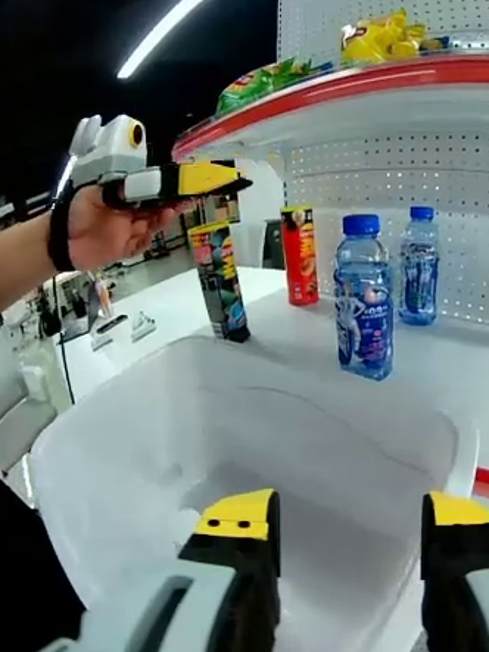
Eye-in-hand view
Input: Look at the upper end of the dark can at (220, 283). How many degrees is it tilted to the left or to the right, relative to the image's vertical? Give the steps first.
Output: Ends: upper (208, 223); lower (235, 343)
Result: 13° left
